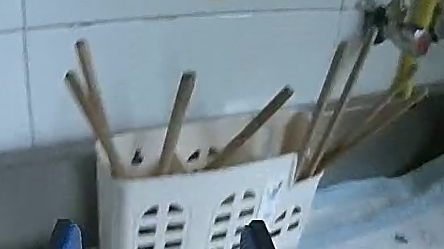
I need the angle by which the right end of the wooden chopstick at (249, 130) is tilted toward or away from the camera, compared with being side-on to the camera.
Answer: 22 degrees toward
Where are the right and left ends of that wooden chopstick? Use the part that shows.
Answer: (291, 88) and (207, 171)
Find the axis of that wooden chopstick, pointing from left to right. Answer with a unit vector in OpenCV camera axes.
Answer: (0.64, -0.65, -0.40)
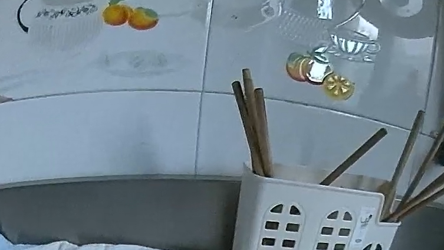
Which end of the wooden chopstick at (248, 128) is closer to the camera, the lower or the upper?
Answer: upper
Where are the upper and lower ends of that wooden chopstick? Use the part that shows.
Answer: (235, 81) and (260, 176)
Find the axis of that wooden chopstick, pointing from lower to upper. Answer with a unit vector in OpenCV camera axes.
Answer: (-0.27, -0.90, -0.35)
